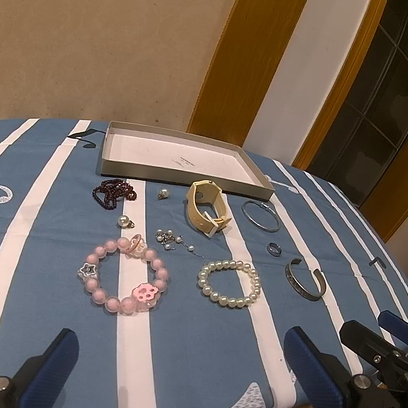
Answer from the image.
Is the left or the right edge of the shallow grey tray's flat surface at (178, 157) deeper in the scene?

Right.

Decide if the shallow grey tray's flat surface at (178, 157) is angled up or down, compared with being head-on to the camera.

Up.

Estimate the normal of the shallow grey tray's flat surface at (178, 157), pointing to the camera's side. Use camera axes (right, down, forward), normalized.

(0.34, -0.78, -0.52)

